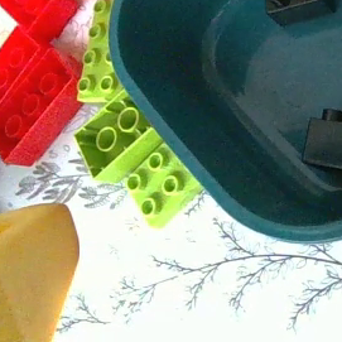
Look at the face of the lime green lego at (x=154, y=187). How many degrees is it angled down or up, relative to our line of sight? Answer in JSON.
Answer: {"direction": "up", "degrees": 5}
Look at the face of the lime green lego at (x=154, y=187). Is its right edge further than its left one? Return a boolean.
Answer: False
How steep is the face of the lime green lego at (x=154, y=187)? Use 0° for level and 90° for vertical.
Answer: 2°
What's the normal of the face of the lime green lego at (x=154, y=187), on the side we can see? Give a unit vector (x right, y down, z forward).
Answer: (-0.54, -0.10, -0.84)
